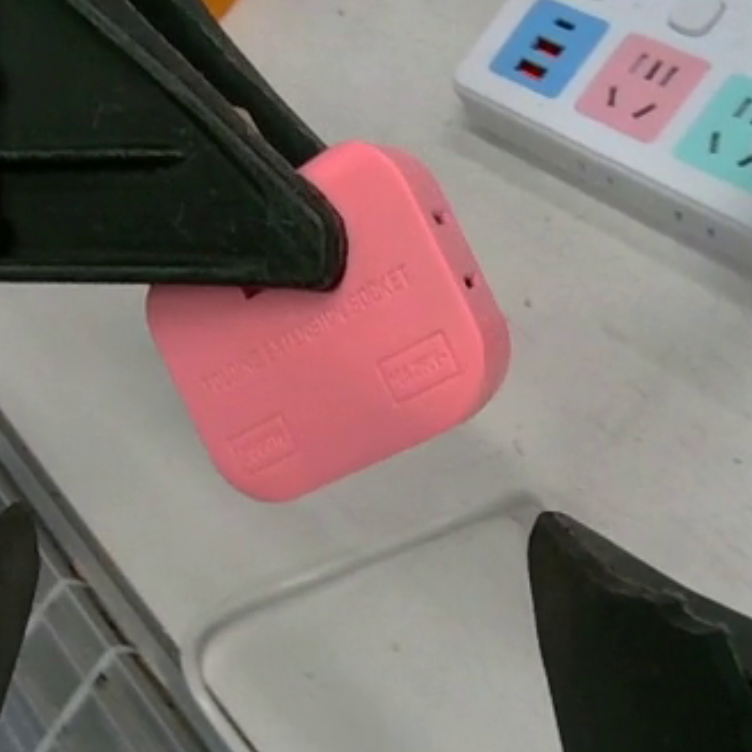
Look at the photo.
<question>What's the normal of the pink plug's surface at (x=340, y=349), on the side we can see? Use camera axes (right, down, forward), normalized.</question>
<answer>(-0.37, 0.17, -0.91)</answer>
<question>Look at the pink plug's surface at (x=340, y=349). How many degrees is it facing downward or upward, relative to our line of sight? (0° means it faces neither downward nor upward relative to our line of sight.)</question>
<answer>Down by 9 degrees.</answer>
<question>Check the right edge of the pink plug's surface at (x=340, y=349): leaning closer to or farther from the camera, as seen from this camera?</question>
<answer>Closer.</answer>
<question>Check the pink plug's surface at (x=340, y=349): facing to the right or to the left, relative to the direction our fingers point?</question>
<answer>Left.</answer>
